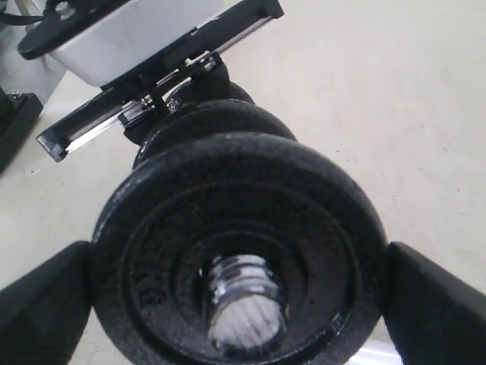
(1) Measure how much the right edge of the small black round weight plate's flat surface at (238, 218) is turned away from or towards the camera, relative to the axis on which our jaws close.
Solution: Away from the camera by 2°.
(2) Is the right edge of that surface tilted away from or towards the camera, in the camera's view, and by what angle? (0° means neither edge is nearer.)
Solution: Away from the camera by 3°.
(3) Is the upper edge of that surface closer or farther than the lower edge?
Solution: Closer.
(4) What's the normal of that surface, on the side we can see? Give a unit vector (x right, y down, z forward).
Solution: (0.06, 0.31, -0.95)
